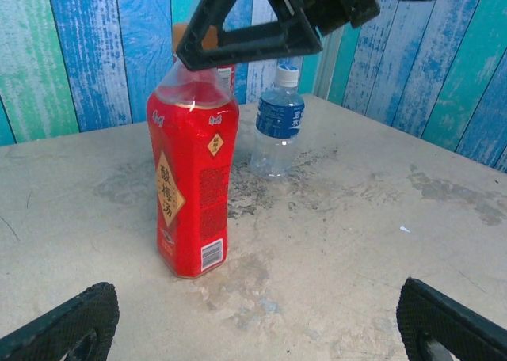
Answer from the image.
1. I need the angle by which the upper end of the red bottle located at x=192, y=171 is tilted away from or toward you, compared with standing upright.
1° toward
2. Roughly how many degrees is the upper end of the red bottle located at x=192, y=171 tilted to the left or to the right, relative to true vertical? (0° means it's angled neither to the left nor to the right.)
2° right
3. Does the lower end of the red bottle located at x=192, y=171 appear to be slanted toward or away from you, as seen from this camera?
away
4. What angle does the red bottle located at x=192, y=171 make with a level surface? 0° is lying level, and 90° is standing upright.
88°
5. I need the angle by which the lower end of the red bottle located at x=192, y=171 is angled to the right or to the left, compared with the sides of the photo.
2° left
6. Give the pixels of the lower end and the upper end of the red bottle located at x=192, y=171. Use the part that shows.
x=188, y=277 and x=197, y=61
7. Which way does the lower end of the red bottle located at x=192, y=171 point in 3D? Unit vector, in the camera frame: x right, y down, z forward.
[-0.14, 0.83, 0.53]
